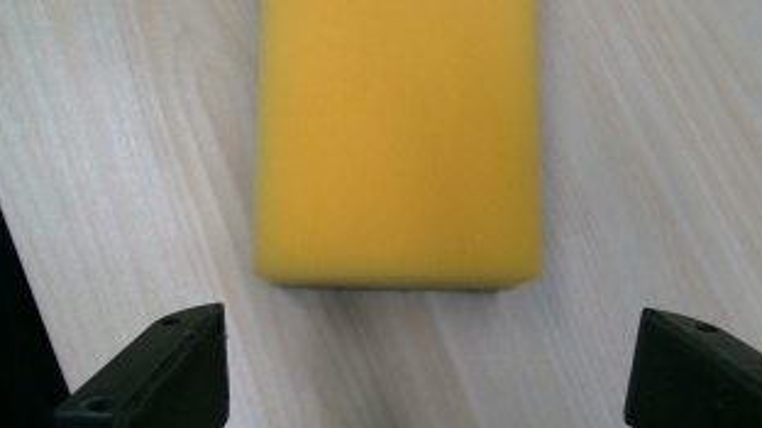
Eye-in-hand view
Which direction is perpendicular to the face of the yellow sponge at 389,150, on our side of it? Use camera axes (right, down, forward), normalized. [0.05, -0.19, -0.98]
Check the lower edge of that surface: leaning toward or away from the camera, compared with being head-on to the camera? toward the camera
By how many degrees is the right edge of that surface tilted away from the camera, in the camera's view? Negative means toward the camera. 4
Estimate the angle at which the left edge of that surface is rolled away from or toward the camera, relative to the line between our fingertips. toward the camera by 2°
